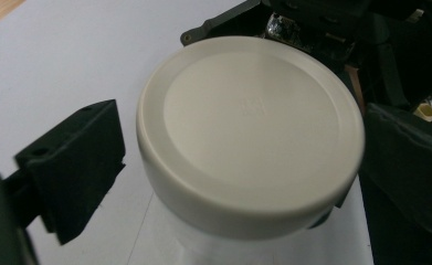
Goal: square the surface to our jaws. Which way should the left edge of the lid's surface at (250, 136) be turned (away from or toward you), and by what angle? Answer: Turn it away from me by 4 deg.
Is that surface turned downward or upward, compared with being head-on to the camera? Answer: Upward.
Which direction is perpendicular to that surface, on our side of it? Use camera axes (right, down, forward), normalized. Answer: (0.03, -0.54, -0.84)
